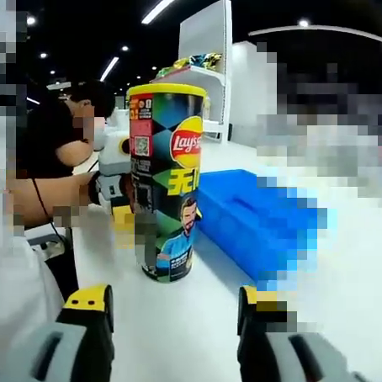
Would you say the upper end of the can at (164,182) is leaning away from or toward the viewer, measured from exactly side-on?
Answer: Toward the viewer
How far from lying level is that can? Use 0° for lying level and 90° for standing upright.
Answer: 90°
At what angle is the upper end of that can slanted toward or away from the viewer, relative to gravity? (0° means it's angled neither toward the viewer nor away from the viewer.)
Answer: 0°
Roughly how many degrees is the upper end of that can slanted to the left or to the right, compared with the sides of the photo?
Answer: 0°
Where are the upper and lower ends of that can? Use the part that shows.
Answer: (165,83) and (167,282)
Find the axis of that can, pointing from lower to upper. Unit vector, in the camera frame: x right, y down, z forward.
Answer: (0.05, -0.91, -0.40)
